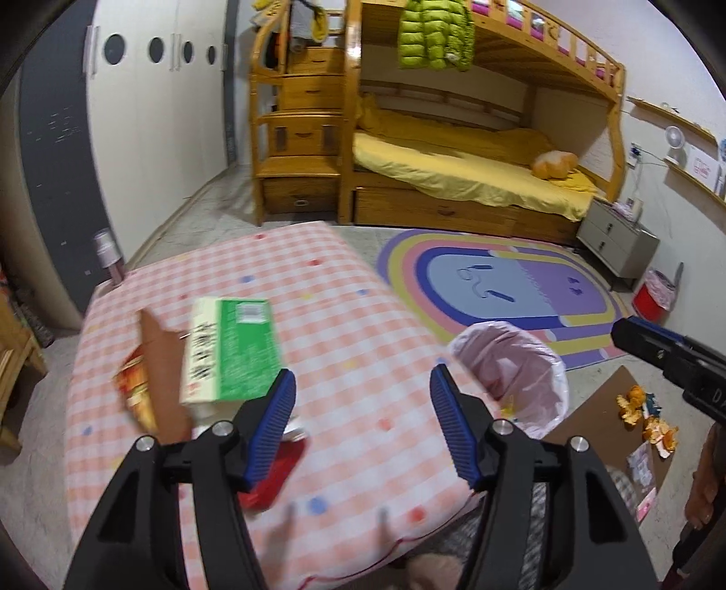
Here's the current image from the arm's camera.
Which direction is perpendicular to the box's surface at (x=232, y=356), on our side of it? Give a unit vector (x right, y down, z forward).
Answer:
[0.27, -0.85, -0.44]
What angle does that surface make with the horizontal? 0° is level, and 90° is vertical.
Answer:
18 deg
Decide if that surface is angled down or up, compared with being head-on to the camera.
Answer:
up
